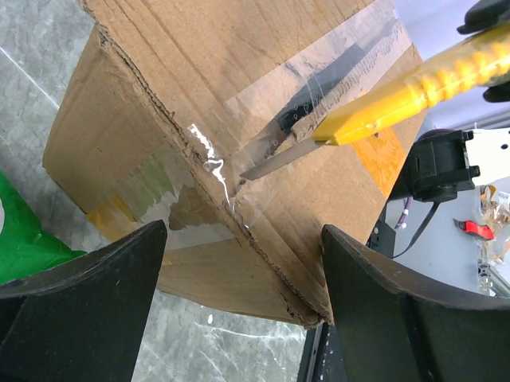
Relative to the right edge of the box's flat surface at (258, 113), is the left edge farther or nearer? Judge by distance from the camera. Nearer
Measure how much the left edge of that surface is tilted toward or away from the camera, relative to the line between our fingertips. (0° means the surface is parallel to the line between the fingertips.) Toward by 38°
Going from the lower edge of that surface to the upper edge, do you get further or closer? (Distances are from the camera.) Further
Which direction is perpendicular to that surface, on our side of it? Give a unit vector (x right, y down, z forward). [0.62, -0.16, -0.77]
